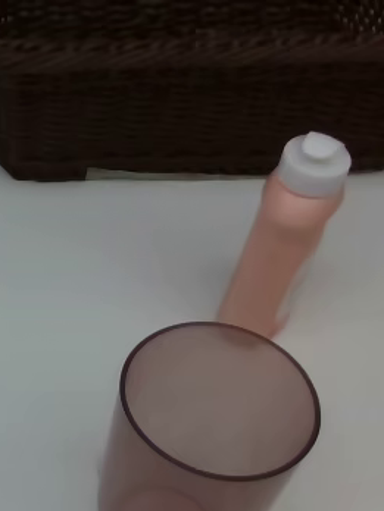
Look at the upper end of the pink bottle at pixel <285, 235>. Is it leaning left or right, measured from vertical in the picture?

Right.

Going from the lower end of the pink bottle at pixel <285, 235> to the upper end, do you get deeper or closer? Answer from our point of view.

Closer.

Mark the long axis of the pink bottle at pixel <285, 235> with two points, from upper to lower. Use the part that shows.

<326, 135> and <246, 329>

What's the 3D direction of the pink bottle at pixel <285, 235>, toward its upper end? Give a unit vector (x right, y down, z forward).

[0.19, -0.69, -0.70]

